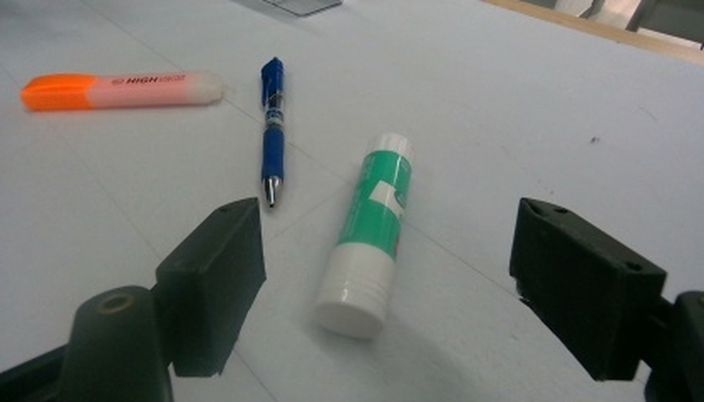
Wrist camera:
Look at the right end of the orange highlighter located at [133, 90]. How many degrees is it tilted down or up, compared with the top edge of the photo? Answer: 2 degrees up
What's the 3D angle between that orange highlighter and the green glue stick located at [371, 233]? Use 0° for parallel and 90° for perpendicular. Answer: 71 degrees
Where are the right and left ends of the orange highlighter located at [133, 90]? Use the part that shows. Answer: [222, 87] and [19, 94]
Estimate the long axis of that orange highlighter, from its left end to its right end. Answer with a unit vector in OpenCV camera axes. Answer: (1.00, -0.06, 0.06)
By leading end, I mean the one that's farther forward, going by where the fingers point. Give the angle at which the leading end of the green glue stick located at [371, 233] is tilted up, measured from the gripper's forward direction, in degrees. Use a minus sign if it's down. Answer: 30
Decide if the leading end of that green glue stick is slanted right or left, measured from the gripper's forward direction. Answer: Right
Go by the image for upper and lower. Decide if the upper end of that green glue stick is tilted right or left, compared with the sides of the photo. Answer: Right
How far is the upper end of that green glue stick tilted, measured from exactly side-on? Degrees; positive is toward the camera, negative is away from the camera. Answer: -41
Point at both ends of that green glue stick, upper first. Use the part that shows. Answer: [397, 134] and [344, 335]
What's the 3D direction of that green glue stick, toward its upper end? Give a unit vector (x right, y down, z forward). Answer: (0.24, -0.71, 0.66)
